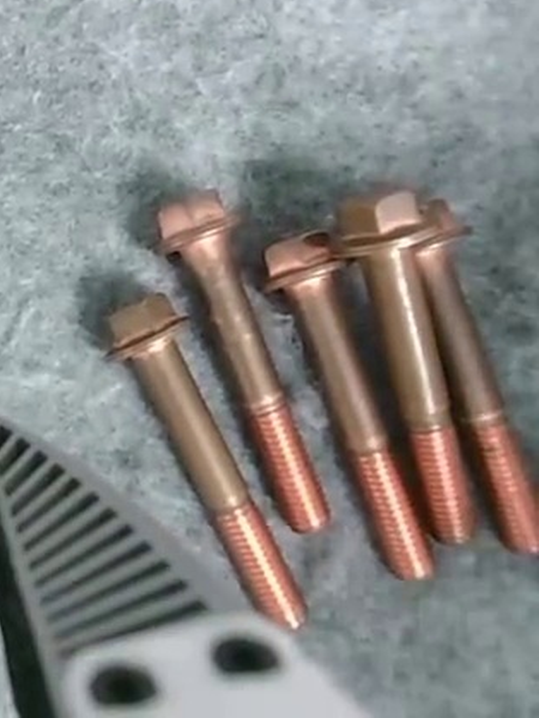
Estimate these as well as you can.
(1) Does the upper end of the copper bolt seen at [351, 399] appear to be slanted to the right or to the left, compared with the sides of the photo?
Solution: left
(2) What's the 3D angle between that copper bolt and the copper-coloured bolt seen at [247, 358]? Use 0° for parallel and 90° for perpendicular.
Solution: 2 deg
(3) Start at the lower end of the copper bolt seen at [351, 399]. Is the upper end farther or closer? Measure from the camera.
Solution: closer
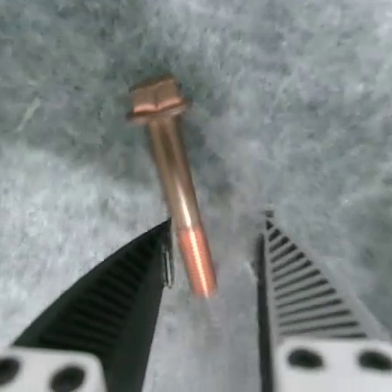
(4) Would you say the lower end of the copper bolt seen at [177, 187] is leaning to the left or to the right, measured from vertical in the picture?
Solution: right
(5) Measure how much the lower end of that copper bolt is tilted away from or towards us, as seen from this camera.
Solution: away by 18 deg
